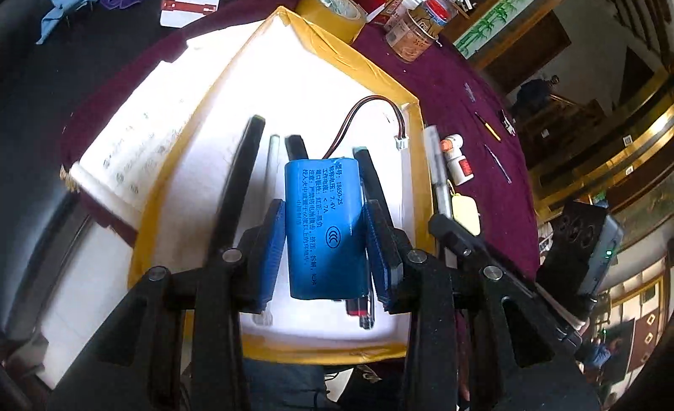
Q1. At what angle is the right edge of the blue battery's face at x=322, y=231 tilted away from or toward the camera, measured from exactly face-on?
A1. 4 deg toward

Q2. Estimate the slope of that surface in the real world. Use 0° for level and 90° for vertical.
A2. 38 deg

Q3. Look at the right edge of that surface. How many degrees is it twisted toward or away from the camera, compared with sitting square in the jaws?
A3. 5 deg toward

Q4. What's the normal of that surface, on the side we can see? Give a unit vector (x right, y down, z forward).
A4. [-0.02, -0.09, -1.00]

